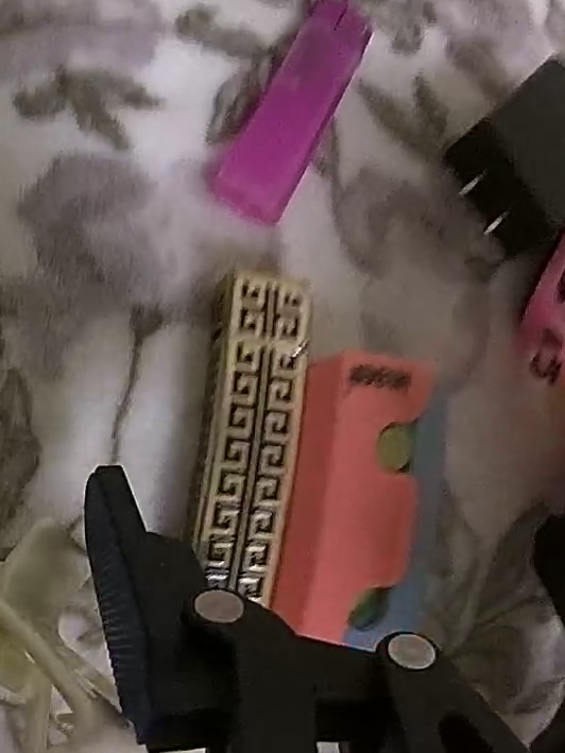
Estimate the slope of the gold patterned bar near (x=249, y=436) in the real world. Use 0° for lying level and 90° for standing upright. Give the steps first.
Ends: upper (x=263, y=272); lower (x=223, y=599)
Axis, lower to upper (right, down, forward): x=0.08, y=-0.98, z=0.18
Up: x=0.34, y=-0.13, z=-0.93
Result: 1 degree
